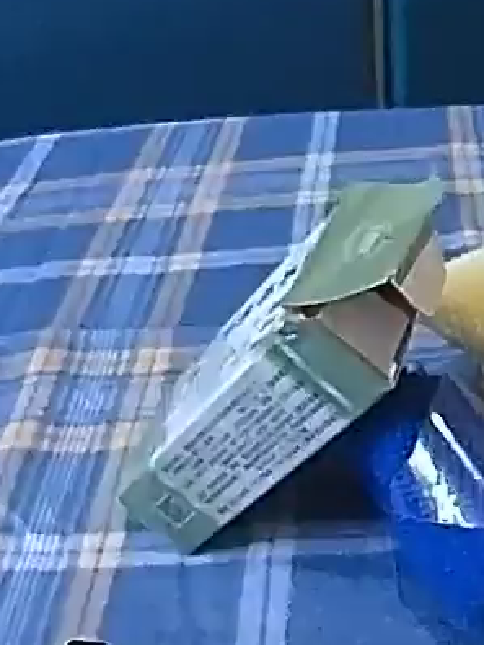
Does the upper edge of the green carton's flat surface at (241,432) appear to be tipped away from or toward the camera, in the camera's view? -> Toward the camera
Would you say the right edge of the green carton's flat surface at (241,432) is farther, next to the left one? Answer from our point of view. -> Nope
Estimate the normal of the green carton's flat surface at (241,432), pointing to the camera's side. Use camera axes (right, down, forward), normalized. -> [-0.36, 0.50, -0.79]
